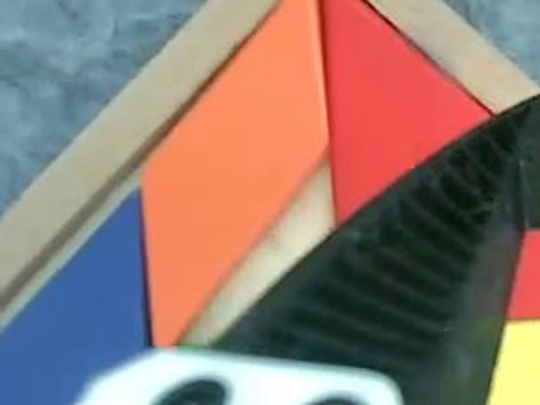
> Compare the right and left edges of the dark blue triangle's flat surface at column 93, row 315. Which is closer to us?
Right
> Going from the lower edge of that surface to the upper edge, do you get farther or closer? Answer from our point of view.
Closer
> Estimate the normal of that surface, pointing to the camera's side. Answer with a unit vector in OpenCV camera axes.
(-0.32, 0.13, -0.94)
